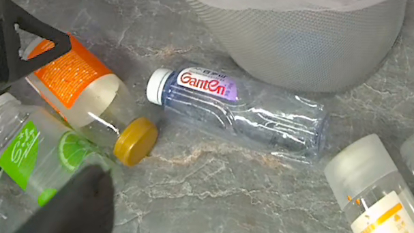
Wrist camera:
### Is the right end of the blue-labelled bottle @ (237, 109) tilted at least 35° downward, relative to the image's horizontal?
No.

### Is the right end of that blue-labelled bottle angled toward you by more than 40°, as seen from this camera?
No.

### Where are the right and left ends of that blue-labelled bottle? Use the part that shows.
(325, 140) and (150, 77)

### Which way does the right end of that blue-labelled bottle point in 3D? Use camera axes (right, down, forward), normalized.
[0.89, 0.32, -0.32]

